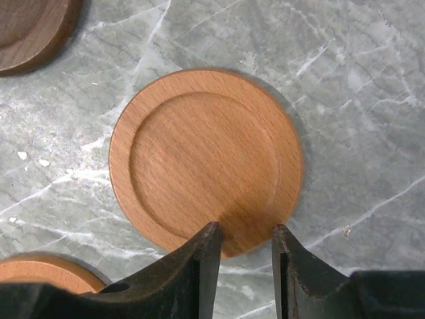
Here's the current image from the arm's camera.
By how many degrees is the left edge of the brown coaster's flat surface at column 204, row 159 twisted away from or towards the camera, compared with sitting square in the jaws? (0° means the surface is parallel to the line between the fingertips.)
Away by 1 deg
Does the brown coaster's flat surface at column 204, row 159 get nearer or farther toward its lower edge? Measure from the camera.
Farther
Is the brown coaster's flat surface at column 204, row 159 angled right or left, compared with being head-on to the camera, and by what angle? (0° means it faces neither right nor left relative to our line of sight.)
Left by 11 deg
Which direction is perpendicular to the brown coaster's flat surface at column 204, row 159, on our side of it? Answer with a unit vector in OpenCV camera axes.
(-0.16, 0.17, -0.97)
